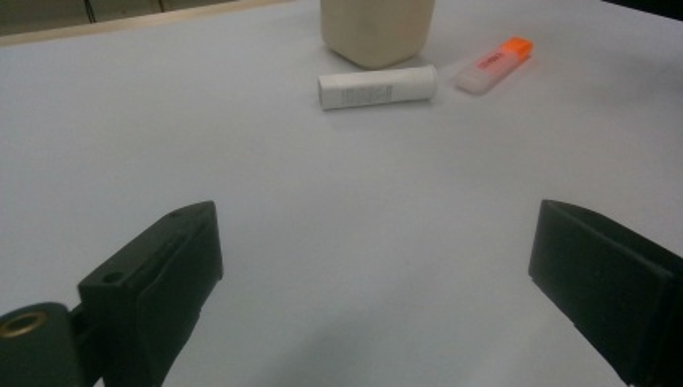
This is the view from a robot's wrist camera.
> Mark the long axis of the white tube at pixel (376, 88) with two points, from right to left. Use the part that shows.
(436, 81) and (319, 94)
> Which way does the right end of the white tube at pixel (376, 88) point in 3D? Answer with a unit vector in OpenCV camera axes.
x=0.98, y=-0.15, z=0.12
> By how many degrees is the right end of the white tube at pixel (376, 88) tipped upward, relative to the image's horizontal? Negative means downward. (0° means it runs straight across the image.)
6
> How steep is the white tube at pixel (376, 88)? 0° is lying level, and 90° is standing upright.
3 degrees
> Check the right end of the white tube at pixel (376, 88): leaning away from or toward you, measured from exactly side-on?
away
